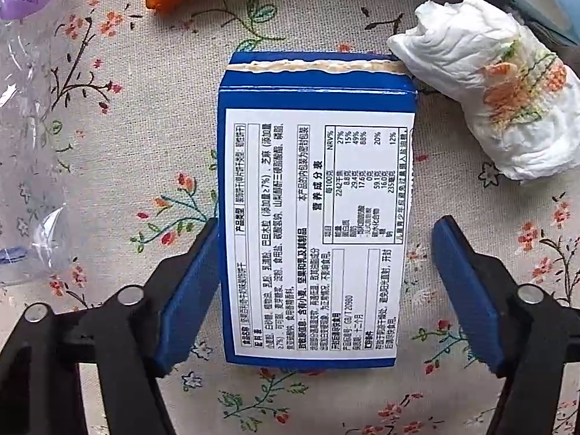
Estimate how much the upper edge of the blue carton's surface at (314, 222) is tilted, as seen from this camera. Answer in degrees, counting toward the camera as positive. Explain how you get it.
Normal (right, down, forward): (-0.07, 0.23, -0.97)
Result: 14

